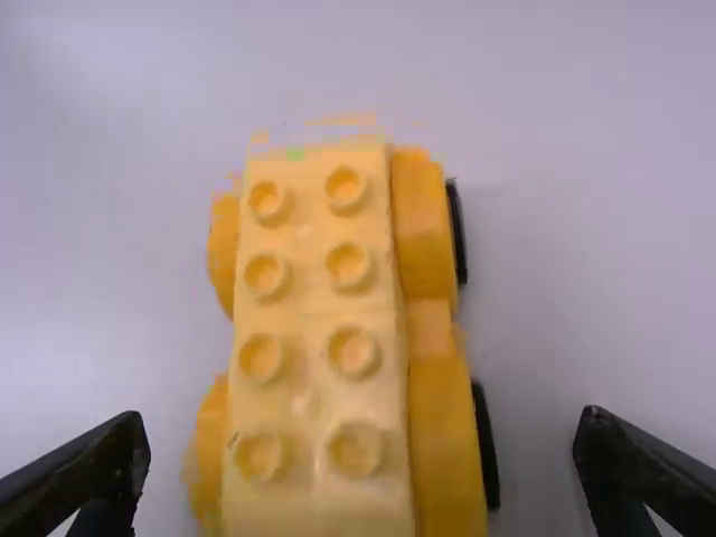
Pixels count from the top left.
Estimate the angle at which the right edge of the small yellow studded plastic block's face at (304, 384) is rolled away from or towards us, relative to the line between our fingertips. Towards by 9 degrees
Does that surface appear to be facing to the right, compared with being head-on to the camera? No
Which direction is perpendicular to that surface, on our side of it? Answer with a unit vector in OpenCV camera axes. x=-0.18, y=-0.30, z=-0.94
